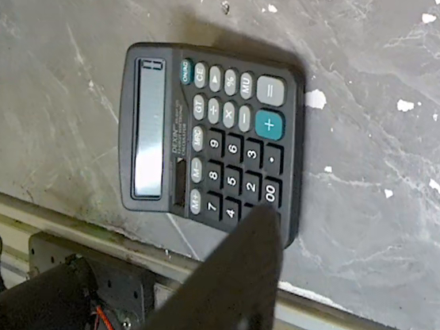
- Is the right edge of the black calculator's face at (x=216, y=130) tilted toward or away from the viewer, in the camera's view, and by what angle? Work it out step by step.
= Normal (right, down, forward): [-0.68, 0.32, -0.66]
Result: toward by 46°
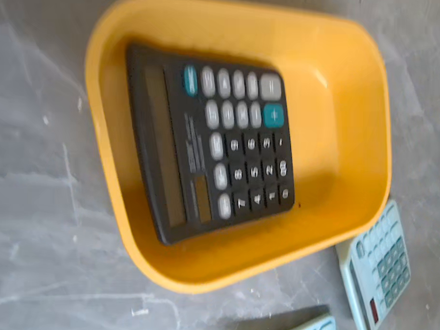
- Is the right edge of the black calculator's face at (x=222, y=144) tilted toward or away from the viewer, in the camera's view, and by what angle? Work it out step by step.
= Normal (right, down, forward): [0.56, -0.08, -0.82]
Result: away by 35°
